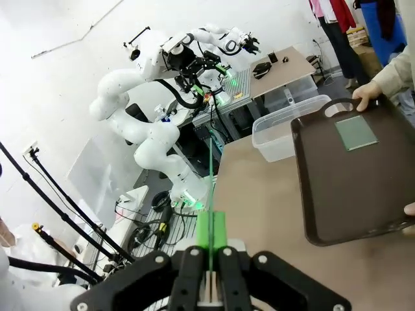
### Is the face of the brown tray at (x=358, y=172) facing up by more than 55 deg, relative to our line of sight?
nope

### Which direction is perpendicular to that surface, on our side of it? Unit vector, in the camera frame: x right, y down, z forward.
[-0.49, -0.73, -0.47]

